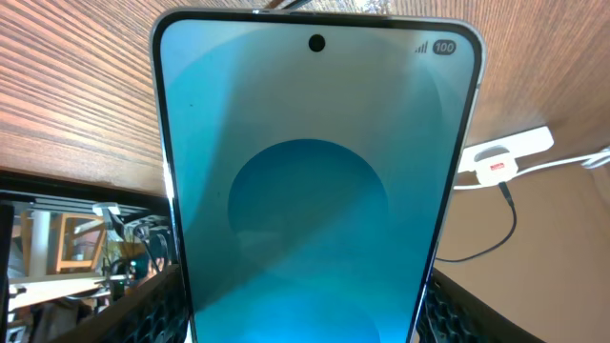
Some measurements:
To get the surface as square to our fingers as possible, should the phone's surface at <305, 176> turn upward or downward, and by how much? turn it 5° downward
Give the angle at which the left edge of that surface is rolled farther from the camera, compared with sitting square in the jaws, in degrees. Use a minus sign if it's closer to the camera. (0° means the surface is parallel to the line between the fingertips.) 0
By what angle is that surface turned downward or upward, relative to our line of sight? 22° downward
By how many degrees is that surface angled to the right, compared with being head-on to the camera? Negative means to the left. 0
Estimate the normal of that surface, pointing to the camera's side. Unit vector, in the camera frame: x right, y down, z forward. [-0.01, 0.35, -0.94]
